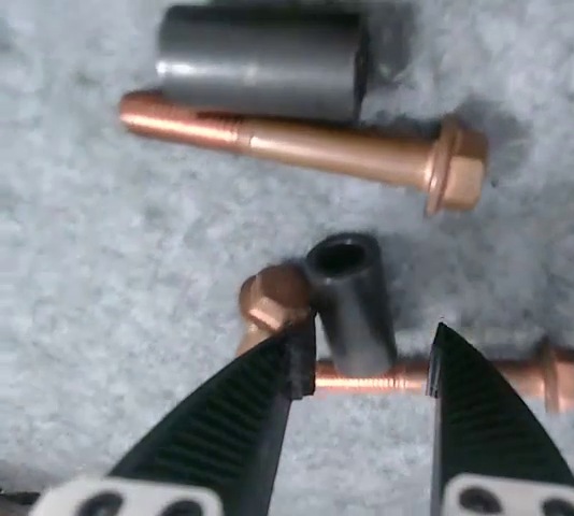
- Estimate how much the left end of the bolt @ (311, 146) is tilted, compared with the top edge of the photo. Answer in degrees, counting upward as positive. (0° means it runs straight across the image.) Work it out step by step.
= Ends: left (120, 111); right (484, 178)
Result: 10
